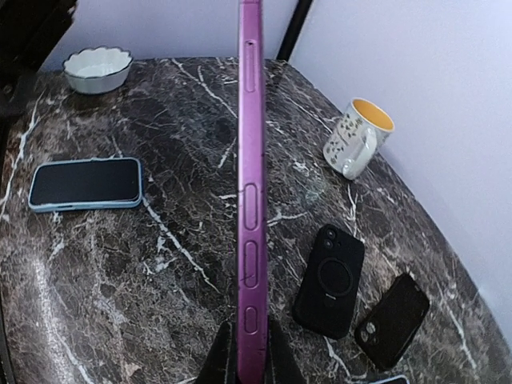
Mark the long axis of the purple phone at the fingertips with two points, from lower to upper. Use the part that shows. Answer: (251, 383) and (251, 0)
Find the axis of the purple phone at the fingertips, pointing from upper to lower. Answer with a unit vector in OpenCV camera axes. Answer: x=0.00, y=0.99, z=-0.15
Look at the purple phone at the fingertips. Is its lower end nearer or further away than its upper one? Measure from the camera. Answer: nearer
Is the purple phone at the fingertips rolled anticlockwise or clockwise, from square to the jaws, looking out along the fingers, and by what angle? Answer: 1 deg clockwise
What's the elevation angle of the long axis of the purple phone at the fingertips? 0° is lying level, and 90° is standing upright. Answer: 30 deg
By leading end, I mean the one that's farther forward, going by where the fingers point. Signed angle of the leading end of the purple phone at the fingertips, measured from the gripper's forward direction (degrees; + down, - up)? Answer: -56
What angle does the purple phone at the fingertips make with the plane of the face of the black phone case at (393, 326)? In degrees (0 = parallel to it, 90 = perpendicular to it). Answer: 30 deg
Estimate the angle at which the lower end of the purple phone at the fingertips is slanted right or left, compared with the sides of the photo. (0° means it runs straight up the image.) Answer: 0 deg
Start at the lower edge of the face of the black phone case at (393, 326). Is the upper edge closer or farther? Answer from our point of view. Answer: farther
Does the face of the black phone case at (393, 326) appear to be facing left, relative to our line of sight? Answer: no
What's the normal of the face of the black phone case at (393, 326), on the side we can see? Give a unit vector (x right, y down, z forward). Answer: x=0.28, y=-0.62, z=-0.73
